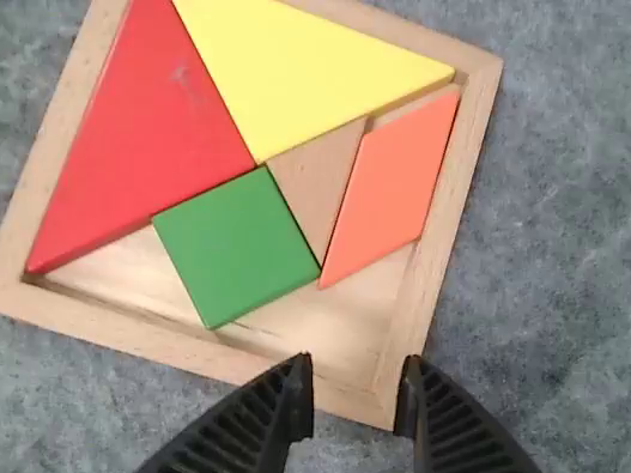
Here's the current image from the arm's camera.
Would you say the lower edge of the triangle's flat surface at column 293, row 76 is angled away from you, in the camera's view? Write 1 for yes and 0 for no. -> 0
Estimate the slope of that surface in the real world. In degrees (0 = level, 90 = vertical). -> 2°
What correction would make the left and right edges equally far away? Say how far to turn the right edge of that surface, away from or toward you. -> turn it toward me by 2°
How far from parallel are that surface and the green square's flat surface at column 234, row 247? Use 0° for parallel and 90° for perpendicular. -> 3°
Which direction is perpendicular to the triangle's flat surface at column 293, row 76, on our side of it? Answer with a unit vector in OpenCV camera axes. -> (0.06, -0.14, -0.99)
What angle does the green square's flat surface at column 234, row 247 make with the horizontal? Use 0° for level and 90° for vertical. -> 0°
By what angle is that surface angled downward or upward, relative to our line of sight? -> up by 10°
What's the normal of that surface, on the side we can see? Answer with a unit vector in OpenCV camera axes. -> (0.06, -0.19, -0.98)
